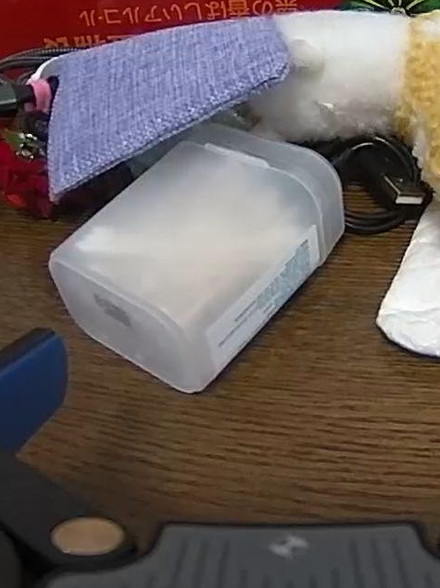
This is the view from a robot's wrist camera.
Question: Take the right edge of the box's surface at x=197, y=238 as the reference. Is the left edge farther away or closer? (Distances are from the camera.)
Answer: farther away

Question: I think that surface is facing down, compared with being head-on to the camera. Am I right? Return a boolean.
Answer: false

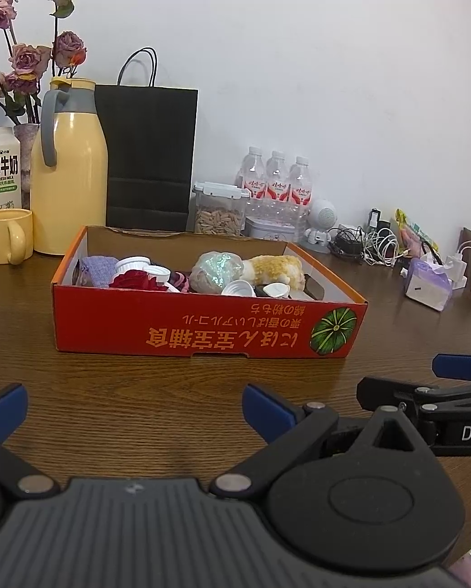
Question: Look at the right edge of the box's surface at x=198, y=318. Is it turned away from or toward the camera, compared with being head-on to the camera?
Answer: away from the camera

